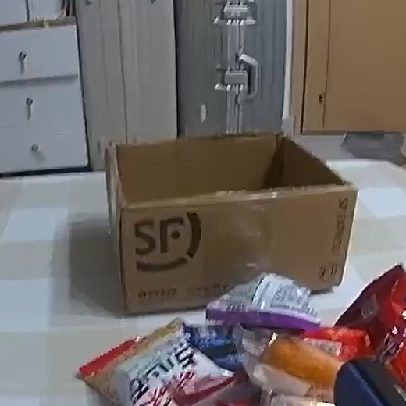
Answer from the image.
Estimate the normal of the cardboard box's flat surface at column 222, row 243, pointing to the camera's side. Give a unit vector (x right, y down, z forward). (0.20, 0.42, -0.89)
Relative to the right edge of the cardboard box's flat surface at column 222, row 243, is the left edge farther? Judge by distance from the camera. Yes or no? no
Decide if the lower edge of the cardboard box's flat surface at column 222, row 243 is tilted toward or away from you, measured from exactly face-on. away
